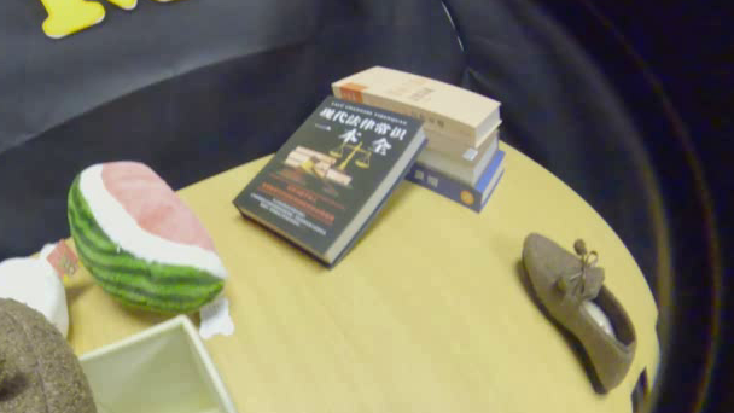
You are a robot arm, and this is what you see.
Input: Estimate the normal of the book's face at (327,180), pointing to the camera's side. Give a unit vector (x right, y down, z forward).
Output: [-0.15, -0.57, -0.81]
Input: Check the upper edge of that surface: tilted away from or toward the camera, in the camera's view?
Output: away from the camera
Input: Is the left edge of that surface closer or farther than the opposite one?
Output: farther
